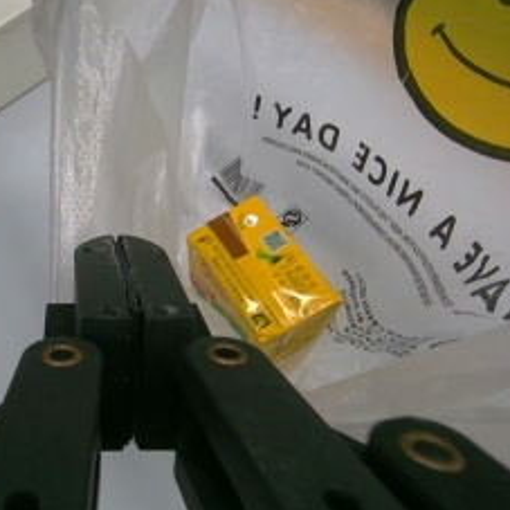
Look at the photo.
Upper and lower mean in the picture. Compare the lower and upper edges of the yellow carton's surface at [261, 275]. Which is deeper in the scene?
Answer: The upper edge
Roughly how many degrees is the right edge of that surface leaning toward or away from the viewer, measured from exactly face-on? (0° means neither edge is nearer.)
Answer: Away from the viewer by 5°
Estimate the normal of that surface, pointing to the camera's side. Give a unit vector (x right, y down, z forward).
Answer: (0.07, -0.44, -0.90)
